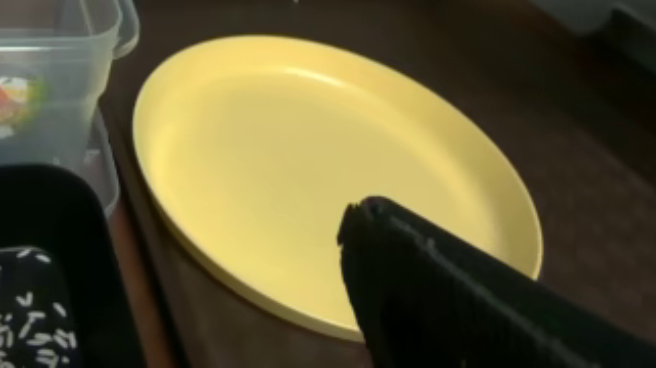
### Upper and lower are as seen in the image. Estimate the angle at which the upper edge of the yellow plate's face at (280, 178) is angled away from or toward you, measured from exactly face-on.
Away by 44°

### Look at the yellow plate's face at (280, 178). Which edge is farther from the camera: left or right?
Right

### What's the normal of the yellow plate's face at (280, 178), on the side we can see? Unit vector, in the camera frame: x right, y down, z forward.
x=0.34, y=-0.67, z=-0.66

